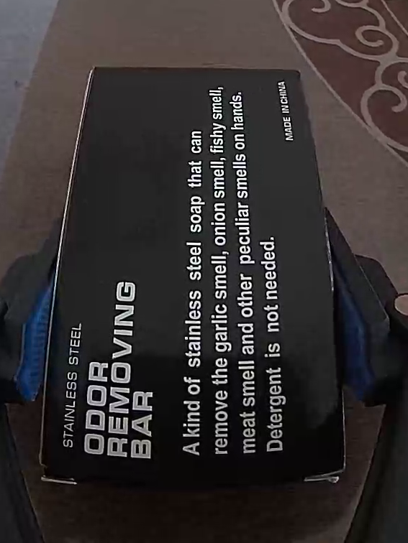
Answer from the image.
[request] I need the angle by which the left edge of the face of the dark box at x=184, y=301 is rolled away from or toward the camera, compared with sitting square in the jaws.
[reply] 1 degree away.
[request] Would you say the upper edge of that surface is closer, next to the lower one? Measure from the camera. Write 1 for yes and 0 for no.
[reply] 0
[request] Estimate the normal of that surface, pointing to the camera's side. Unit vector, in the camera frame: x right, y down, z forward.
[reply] [0.01, -0.37, -0.93]
